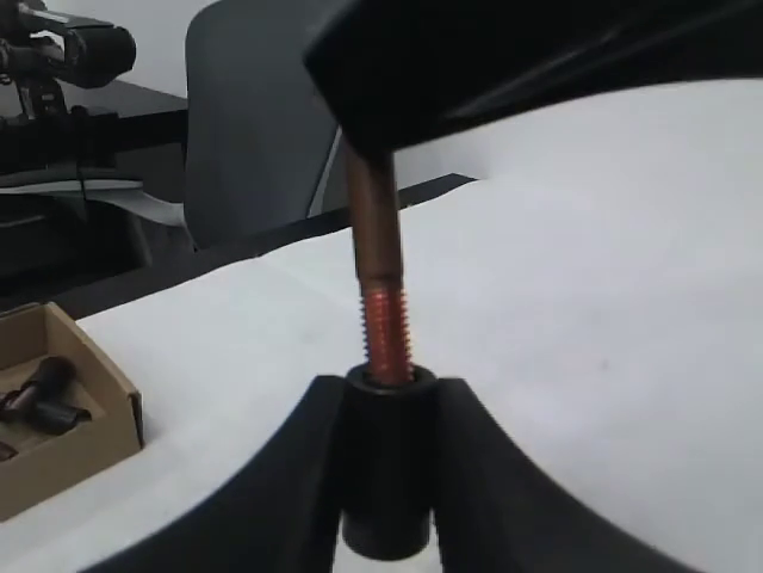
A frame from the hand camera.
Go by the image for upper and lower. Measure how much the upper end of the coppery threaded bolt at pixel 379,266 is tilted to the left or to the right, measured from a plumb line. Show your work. Ends: upper 366,146; lower 393,385
Axis, lower to upper (right, down, forward): [-0.11, -0.99, -0.07]
Up: [-0.01, -0.89, -0.46]
Result: Left by 6 degrees
